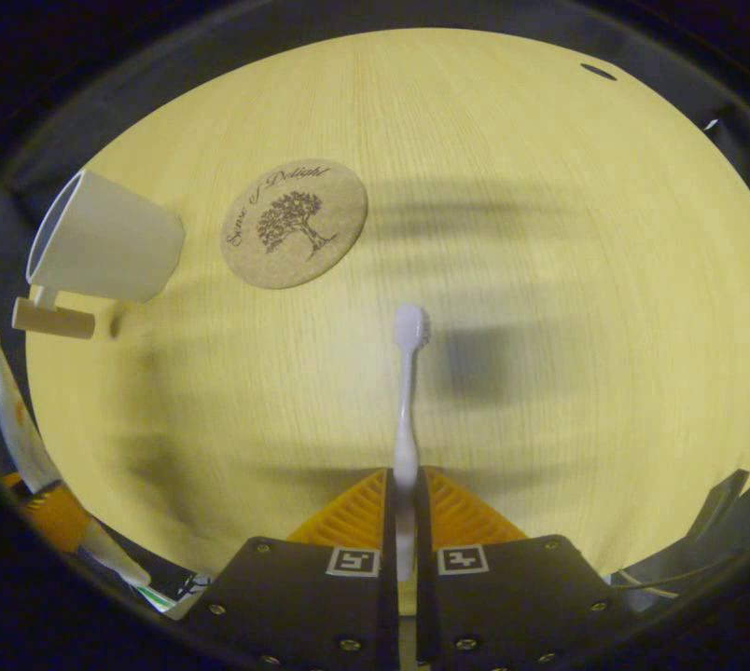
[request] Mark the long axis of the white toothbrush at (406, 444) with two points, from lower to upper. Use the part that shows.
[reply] (403, 581) and (407, 304)
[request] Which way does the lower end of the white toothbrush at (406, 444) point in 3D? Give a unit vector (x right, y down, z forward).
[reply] (-0.02, 0.97, -0.22)
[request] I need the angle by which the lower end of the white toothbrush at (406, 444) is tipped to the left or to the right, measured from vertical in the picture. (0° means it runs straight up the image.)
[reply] left by 1 deg
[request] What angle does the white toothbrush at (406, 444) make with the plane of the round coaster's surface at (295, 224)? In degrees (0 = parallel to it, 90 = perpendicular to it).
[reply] 7 deg
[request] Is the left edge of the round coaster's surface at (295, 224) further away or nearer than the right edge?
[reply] further away
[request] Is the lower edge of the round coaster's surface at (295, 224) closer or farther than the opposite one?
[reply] closer
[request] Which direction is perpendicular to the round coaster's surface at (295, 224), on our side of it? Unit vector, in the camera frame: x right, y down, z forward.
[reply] (-0.15, -0.10, -0.98)
